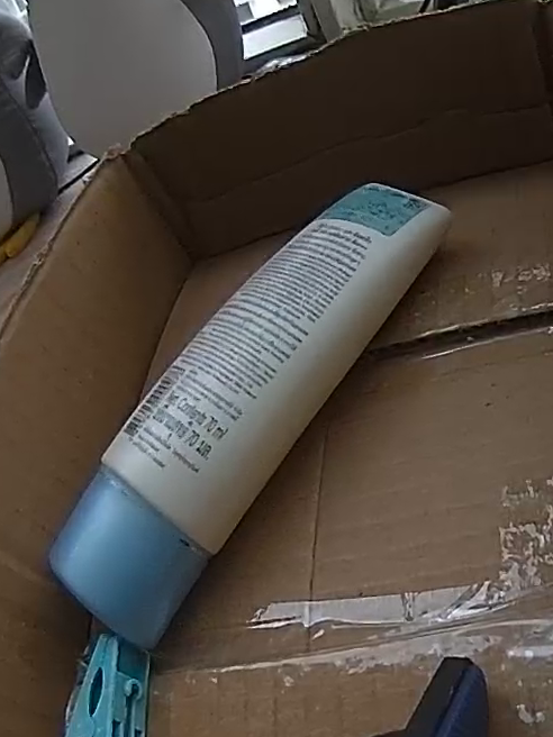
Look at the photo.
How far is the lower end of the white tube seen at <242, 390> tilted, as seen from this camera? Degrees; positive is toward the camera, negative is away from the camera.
12
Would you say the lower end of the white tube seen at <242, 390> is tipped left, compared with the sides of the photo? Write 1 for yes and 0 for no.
1
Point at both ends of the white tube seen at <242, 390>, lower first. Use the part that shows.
<89, 611> and <427, 191>
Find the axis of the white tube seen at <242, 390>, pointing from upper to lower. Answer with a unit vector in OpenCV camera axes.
(-0.64, 0.74, -0.23)
